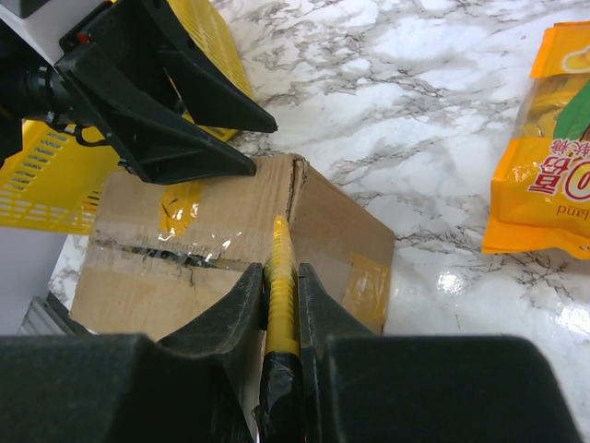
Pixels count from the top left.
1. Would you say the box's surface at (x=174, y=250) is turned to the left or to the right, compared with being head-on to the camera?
left
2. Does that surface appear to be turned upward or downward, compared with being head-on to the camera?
up
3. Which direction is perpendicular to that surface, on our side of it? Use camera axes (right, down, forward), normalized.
[-0.55, -0.28, -0.79]
